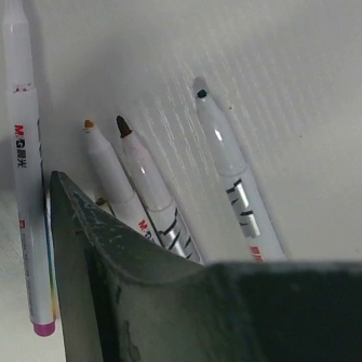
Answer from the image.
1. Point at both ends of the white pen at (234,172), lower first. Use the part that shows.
(270,262) and (200,89)
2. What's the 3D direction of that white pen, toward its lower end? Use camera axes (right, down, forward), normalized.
[0.33, 0.81, 0.50]
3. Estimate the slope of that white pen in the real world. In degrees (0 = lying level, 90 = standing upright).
3 deg
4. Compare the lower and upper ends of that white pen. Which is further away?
The lower end
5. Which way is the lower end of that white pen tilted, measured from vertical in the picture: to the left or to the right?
To the right
